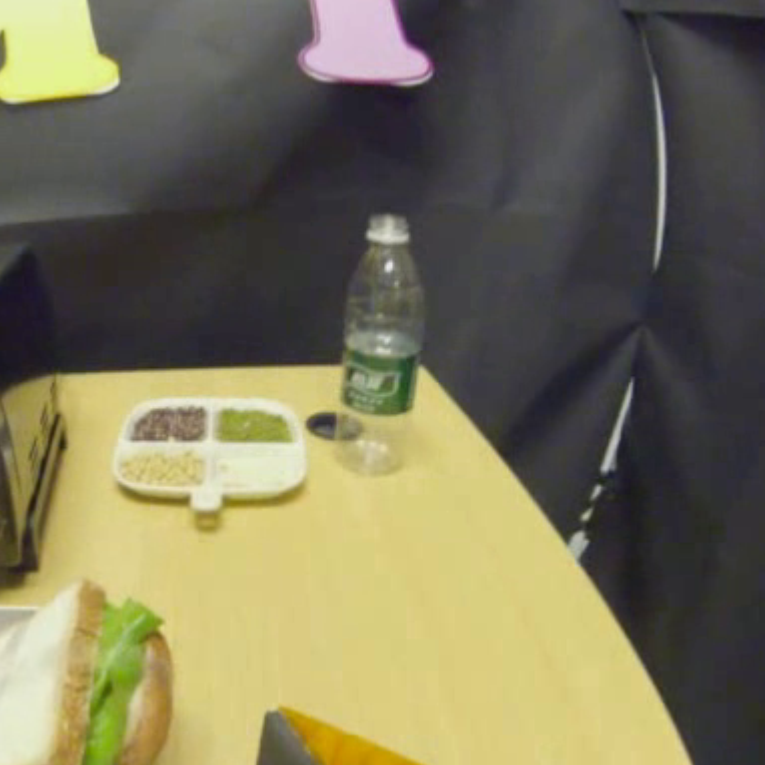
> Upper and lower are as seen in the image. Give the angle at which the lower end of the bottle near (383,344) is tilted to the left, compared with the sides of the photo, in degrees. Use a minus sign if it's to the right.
4
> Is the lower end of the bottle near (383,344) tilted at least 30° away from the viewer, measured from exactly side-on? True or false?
False.
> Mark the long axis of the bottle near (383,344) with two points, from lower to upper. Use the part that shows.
(368,474) and (387,214)
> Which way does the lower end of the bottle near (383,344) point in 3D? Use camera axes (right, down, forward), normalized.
(-0.10, 0.95, 0.28)
